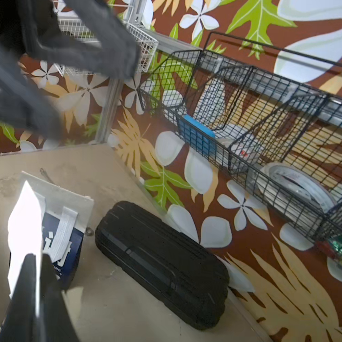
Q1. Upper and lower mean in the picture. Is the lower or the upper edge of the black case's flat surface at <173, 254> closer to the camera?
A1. lower

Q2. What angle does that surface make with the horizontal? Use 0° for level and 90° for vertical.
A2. 1 degree

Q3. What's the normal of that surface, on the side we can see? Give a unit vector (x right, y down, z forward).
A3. (0.36, -0.75, -0.55)

